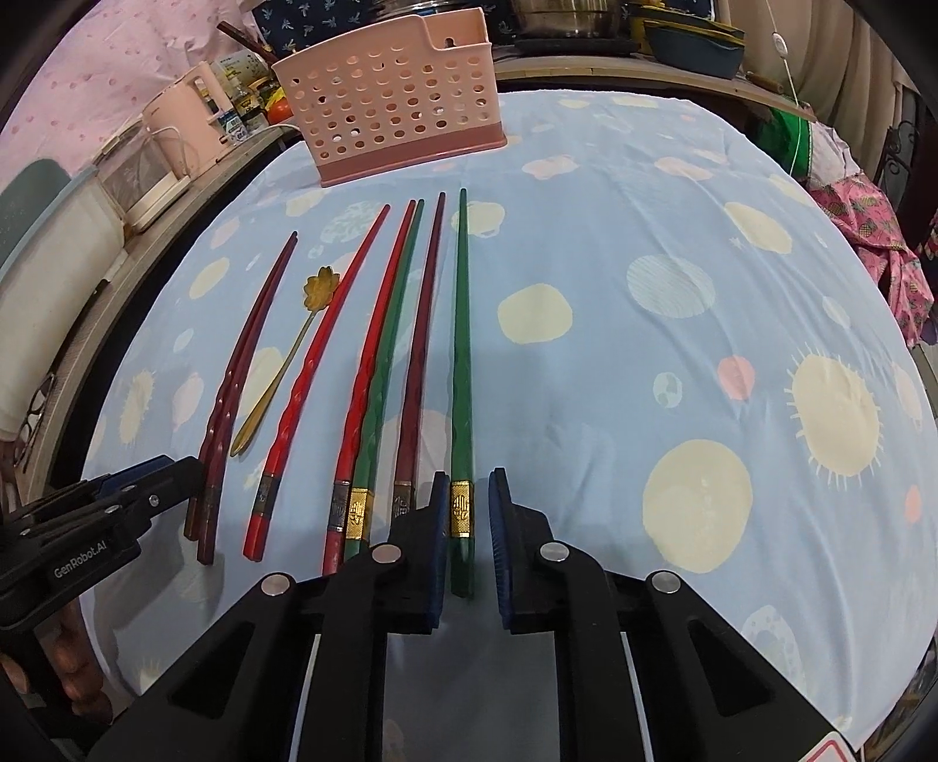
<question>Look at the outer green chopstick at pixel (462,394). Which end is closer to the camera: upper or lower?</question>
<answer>the lower end</answer>
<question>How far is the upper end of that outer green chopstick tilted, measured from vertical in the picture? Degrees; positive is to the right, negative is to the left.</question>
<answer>0</answer>
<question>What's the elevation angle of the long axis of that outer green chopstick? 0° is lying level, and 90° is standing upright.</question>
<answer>0°</answer>
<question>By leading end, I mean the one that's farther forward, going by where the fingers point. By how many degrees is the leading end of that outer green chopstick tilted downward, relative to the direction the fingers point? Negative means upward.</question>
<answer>-44</answer>
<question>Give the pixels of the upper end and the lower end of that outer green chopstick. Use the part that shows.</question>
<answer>(463,189) and (463,599)</answer>
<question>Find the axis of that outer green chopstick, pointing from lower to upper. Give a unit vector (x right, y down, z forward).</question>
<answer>[-0.01, -0.84, 0.54]</answer>
